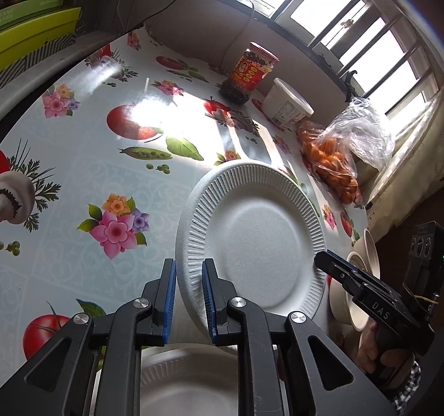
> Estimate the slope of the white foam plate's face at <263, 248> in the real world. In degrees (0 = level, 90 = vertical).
5°.
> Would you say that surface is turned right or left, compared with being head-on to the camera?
Right.
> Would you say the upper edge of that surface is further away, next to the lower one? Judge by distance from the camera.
Yes.
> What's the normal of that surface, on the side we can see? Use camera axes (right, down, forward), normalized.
(0.50, -0.37, -0.79)
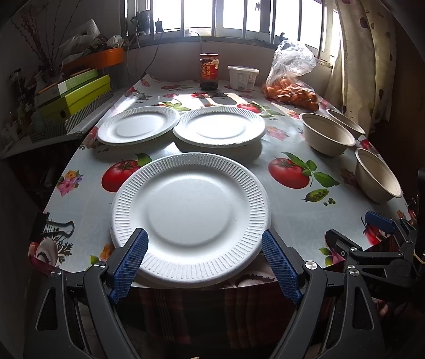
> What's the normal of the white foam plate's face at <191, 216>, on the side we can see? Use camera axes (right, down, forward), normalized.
(0.02, -0.71, -0.71)
